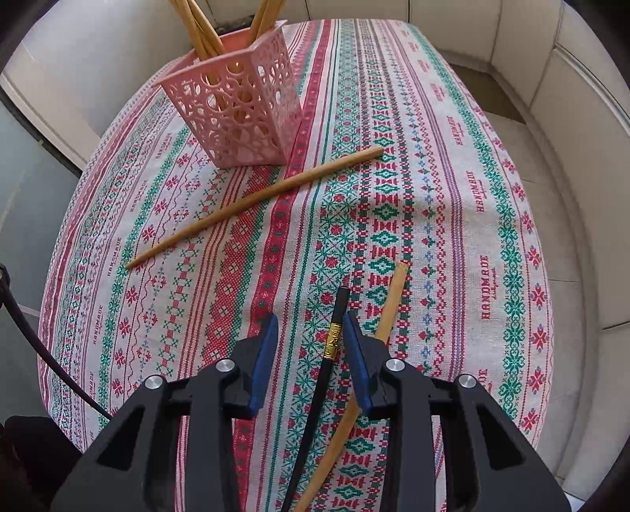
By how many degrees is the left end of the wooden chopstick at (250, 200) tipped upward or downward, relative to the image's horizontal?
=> 25 degrees downward
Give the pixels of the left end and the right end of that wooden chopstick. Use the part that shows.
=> (126, 268) and (383, 150)
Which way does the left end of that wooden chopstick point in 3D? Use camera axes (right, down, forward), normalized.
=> [-0.93, 0.38, 0.01]
